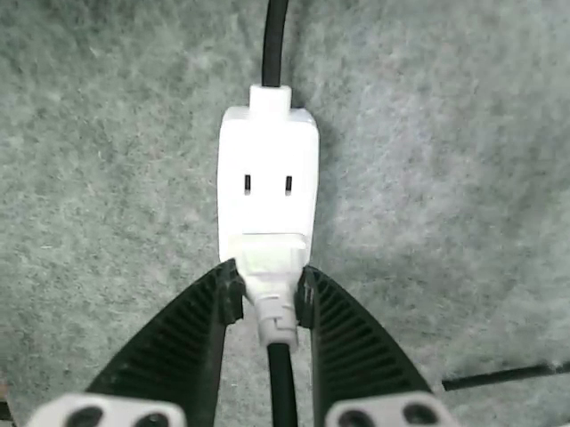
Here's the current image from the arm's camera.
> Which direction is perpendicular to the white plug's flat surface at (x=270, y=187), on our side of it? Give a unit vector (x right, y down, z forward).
x=-0.02, y=0.43, z=-0.90
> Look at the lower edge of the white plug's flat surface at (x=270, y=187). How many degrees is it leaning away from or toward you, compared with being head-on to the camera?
away from me by 22°
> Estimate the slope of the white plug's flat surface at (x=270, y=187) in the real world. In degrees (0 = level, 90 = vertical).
5°
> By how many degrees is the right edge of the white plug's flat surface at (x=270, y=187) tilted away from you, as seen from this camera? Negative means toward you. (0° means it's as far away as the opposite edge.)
-3
